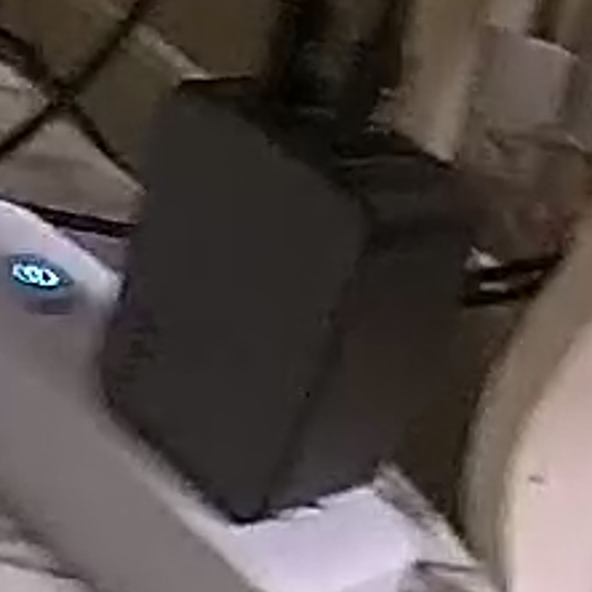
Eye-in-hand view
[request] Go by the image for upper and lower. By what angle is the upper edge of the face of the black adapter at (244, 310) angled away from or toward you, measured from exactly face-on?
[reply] 14° toward.
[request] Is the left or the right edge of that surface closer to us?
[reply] Right.
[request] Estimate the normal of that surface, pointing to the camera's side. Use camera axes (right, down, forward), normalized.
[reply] (-0.56, 0.18, -0.81)
